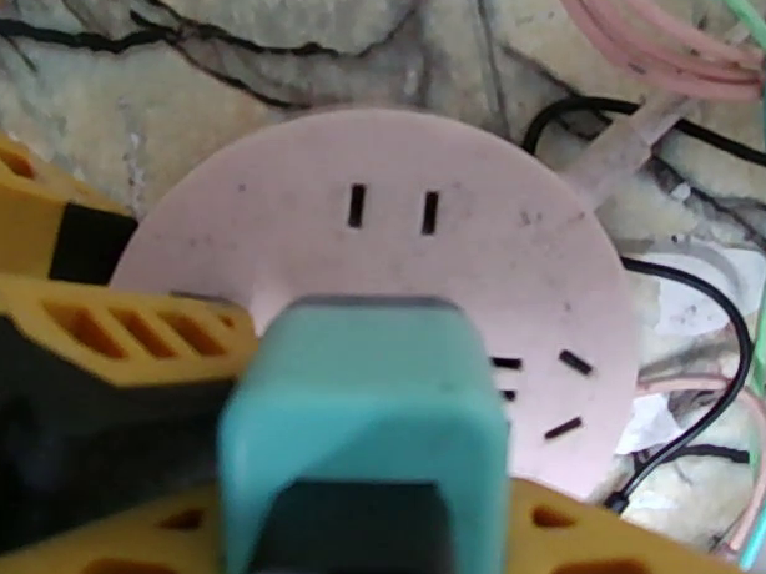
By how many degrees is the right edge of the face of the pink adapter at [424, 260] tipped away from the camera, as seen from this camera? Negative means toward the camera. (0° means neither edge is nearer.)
7
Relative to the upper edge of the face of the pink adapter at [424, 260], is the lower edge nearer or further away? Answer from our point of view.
further away
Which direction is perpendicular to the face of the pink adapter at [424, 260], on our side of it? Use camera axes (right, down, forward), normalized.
x=0.06, y=0.28, z=-0.96
